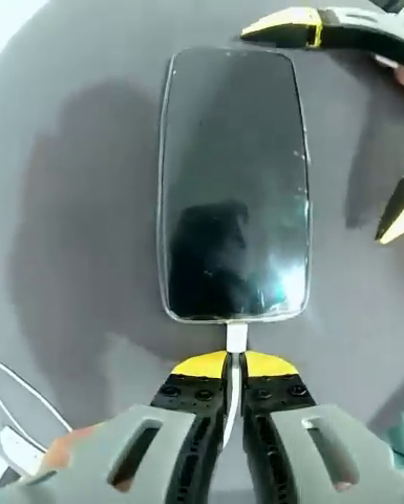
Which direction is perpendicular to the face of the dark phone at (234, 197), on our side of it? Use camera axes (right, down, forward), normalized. [-0.01, 0.07, -1.00]
